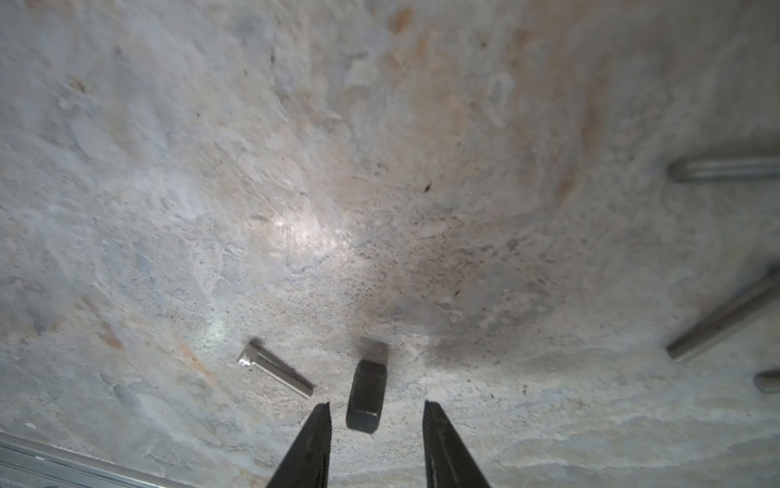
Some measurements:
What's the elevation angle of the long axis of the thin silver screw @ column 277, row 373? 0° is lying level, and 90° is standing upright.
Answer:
2°
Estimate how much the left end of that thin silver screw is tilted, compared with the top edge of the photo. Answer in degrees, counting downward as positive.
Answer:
-33
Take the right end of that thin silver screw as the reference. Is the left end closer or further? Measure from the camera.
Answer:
Closer
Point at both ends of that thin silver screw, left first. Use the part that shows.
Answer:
column 242, row 350 and column 311, row 395
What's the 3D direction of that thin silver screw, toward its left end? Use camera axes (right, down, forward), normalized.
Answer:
(-0.73, -0.63, -0.25)
